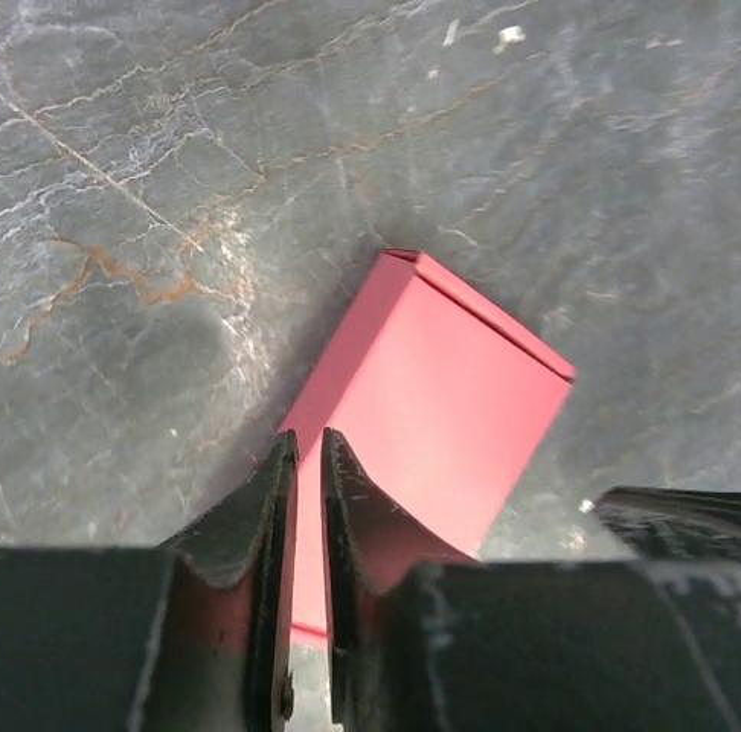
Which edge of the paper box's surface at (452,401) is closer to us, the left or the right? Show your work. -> Normal (right, down, forward): x=0.46, y=0.28, z=-0.84
Result: The left edge.
